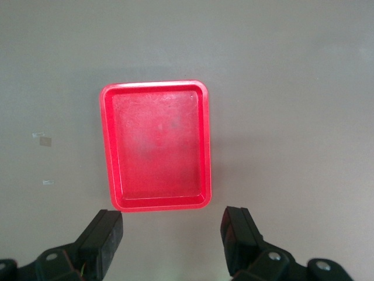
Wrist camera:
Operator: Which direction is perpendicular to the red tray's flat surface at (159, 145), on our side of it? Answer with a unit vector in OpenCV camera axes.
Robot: x=0.02, y=0.17, z=-0.98
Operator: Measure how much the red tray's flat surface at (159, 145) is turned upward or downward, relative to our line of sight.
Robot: 11 degrees down
